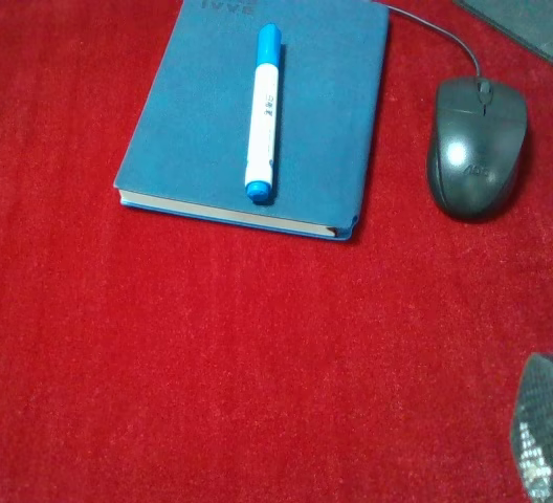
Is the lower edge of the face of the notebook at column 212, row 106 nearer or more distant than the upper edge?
Nearer
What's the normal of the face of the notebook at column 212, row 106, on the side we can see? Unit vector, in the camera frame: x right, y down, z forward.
x=0.05, y=-0.50, z=-0.87
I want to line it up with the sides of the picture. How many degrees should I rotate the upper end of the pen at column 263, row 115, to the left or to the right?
Turn it 5° left
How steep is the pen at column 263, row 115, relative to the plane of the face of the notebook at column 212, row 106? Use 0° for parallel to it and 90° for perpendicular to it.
0°
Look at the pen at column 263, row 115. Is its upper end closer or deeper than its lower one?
Deeper
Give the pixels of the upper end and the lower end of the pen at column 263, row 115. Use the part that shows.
column 271, row 23 and column 256, row 201
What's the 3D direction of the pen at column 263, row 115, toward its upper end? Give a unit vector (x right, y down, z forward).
x=0.05, y=-0.86, z=0.51
